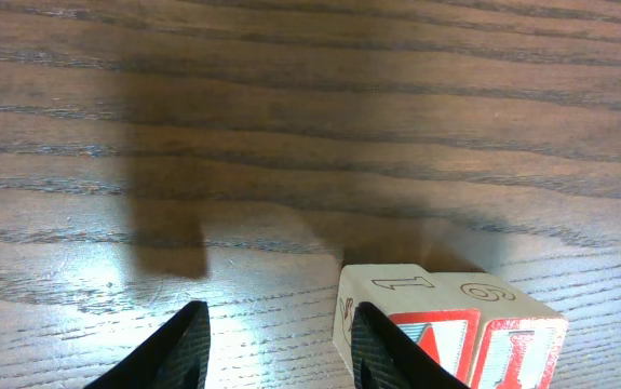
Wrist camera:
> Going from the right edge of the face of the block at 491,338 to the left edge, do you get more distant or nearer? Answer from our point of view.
nearer
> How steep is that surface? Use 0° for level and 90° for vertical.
1 deg
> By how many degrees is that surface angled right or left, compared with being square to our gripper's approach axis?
right by 11 deg
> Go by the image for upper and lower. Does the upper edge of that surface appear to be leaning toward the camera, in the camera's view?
yes
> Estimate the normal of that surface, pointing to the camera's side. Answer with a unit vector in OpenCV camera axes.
[0.28, 0.22, -0.94]
